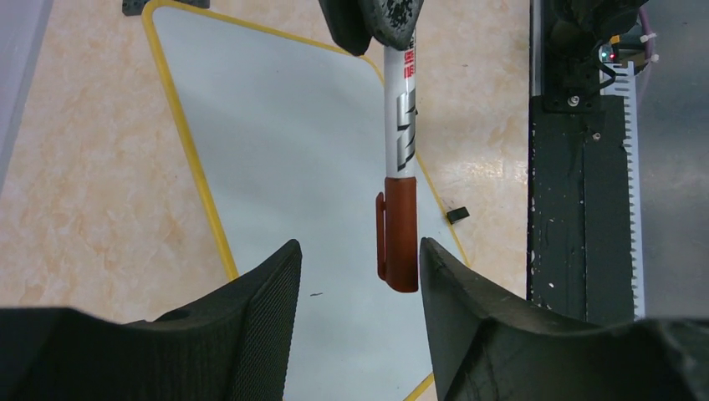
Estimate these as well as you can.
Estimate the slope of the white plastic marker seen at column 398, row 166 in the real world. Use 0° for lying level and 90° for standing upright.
24°
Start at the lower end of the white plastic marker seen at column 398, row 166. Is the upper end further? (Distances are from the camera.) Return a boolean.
false
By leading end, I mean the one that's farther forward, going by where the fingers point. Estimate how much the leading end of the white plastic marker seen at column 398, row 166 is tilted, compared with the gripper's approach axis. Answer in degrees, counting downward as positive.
-53
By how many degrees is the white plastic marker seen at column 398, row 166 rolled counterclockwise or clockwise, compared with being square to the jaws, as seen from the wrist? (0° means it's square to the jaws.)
0°
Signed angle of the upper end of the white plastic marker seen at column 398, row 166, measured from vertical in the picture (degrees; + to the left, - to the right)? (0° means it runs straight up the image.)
-1
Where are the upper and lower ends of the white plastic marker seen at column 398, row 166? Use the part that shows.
column 401, row 34 and column 395, row 291
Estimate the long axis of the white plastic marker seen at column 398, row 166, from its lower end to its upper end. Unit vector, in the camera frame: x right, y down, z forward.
x=0.00, y=-0.97, z=-0.23
